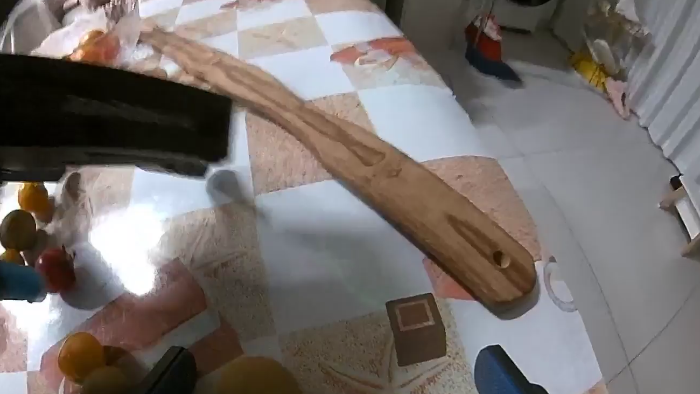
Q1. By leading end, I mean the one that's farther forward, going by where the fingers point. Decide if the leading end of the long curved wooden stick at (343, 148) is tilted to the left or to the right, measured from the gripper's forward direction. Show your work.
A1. Ends: left (144, 30); right (526, 296)
Axis, right to left (right, down, forward): (-0.72, -0.57, 0.40)
Fingers: (-0.05, -0.08, 1.00)
Result: Left.

